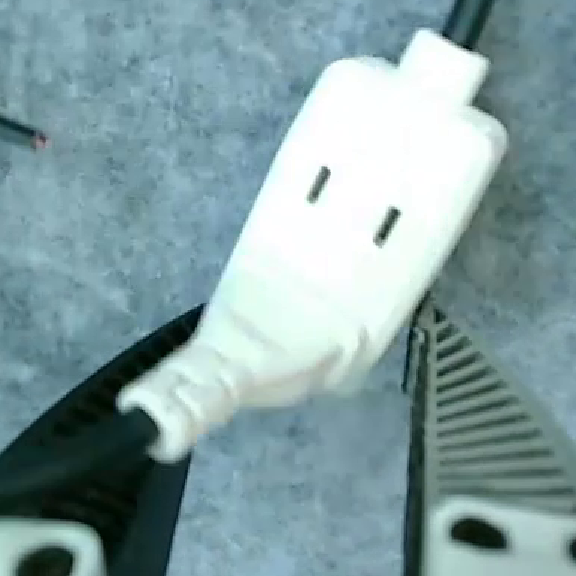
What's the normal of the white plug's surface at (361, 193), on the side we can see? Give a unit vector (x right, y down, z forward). x=-0.22, y=0.16, z=-0.96
